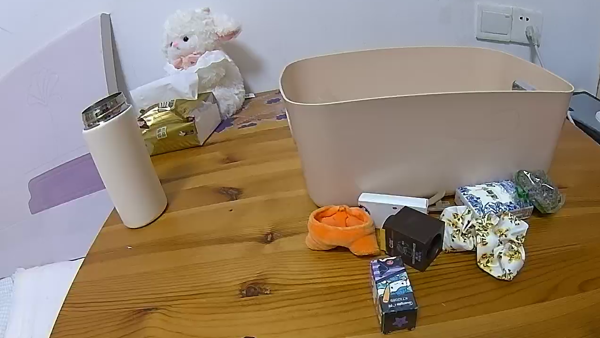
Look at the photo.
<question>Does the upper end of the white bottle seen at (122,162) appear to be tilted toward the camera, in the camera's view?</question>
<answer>Yep.</answer>
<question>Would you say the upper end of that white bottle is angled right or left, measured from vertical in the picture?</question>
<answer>Left.</answer>
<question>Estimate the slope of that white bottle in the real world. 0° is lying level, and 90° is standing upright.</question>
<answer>88°.</answer>
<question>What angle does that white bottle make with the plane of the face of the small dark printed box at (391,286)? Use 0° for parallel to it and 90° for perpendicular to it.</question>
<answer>88°.</answer>
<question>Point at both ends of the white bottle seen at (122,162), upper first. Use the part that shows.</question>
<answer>(100,100) and (148,223)</answer>
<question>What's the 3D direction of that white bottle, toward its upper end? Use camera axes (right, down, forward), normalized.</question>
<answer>(-0.14, -0.86, -0.50)</answer>
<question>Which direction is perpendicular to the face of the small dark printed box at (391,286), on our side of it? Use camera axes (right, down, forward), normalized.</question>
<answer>(-0.17, -0.86, -0.48)</answer>
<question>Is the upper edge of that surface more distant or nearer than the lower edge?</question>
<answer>More distant.</answer>
